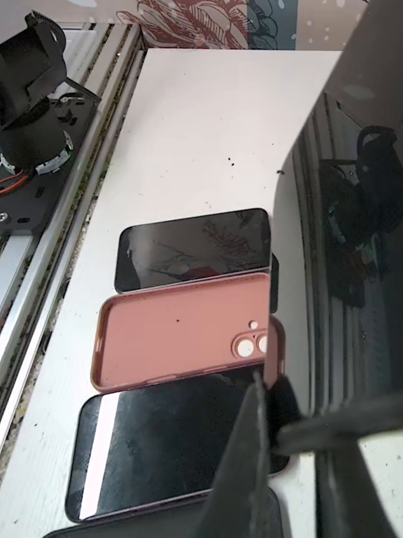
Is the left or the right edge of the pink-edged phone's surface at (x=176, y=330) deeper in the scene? Left
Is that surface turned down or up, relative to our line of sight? Up
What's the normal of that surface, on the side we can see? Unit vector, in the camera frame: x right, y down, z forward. x=-0.15, y=-0.53, z=-0.83
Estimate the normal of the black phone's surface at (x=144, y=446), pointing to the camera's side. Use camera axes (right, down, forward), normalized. x=-0.16, y=-0.52, z=-0.84
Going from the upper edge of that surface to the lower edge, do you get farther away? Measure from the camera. No
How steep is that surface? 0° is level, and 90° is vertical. 2 degrees
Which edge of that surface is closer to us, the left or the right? Right
